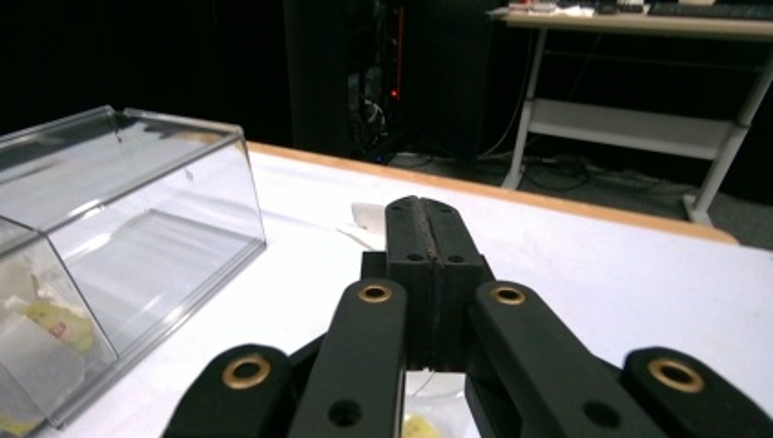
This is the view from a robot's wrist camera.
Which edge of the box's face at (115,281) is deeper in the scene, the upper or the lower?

lower

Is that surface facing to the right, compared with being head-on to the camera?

yes

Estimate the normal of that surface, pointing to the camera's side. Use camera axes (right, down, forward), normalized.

[0.91, 0.24, -0.33]

